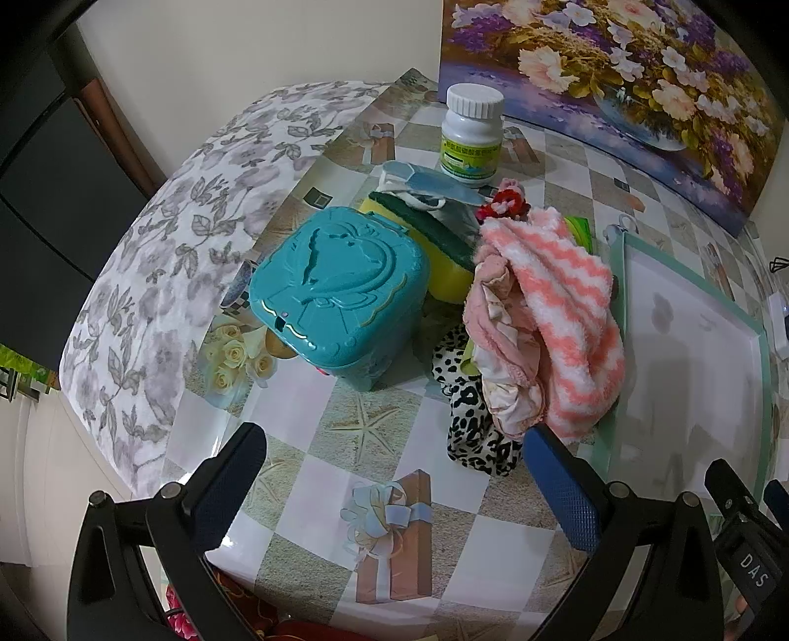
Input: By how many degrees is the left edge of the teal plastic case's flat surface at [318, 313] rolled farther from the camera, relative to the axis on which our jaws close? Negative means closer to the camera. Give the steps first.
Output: Normal (right, down, forward): (-0.06, -0.35, -0.93)
Line between the fingertips: (1.00, 0.01, 0.02)
Result: 5
